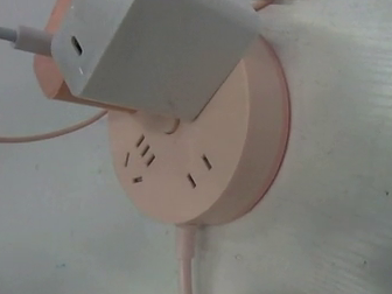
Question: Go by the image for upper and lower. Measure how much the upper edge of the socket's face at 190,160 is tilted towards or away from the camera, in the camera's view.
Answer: 5° away

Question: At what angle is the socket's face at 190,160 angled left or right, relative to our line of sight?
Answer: 48° left

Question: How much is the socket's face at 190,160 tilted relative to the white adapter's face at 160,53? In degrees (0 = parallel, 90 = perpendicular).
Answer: 89°

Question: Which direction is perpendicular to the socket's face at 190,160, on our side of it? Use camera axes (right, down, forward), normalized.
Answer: (-0.73, -0.08, -0.68)

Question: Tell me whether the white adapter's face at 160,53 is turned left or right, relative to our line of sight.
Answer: Right

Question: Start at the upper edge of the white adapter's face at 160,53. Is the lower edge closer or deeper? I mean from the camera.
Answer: Deeper

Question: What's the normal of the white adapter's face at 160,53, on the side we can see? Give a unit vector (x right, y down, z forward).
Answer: (0.39, 0.76, -0.52)

